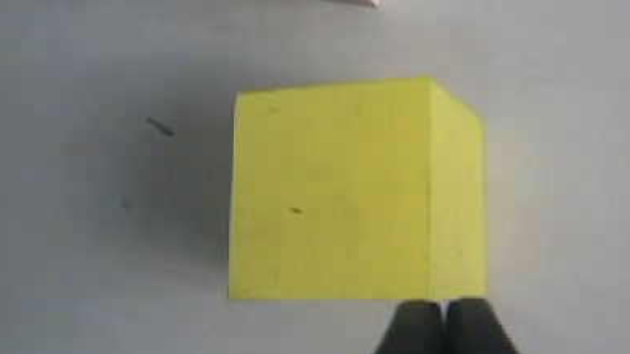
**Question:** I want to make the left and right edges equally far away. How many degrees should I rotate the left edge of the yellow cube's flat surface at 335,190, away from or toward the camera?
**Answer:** Turn it 26° toward the camera.

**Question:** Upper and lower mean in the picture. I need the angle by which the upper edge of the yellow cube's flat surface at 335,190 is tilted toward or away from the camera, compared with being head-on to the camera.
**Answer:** 7° away.

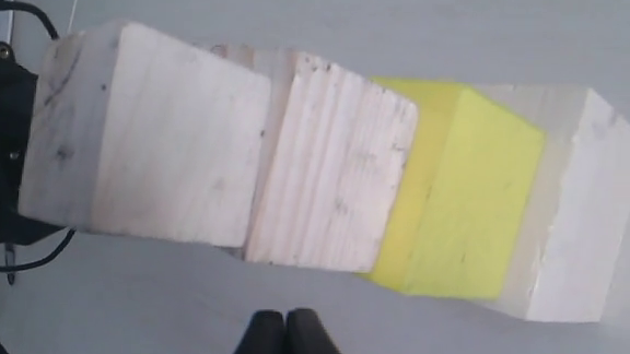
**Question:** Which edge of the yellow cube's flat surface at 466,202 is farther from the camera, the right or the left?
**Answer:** Right.

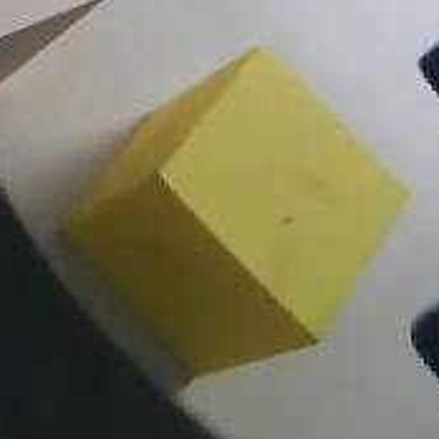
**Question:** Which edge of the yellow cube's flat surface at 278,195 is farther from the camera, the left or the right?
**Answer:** Right.

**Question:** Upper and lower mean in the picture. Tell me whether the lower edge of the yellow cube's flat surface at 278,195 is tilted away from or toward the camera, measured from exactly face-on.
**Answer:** Toward.

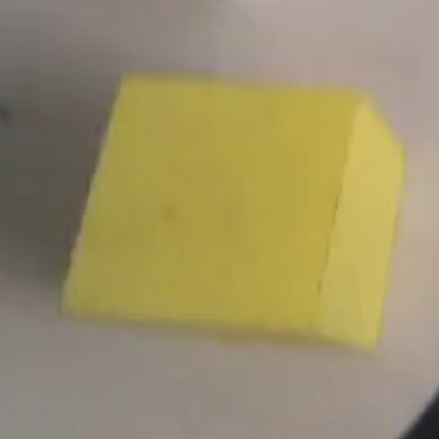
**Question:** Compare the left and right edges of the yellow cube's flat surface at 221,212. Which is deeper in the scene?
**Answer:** Left.

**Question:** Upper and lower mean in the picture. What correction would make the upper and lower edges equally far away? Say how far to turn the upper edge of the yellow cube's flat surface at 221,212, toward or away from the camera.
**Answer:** Turn it 17° toward the camera.

